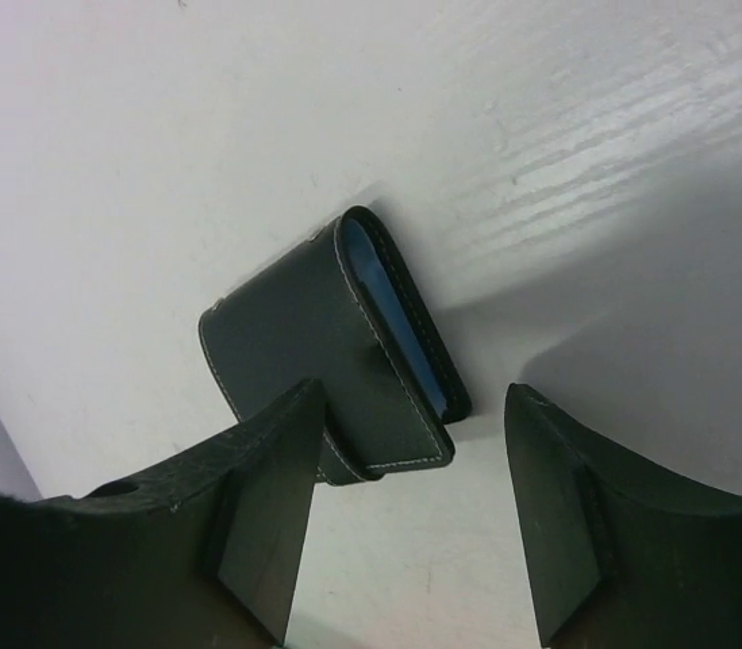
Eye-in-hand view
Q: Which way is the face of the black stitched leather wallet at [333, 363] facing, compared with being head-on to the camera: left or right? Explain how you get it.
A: Normal (right, down, forward): [-0.65, 0.34, -0.67]
Result: left
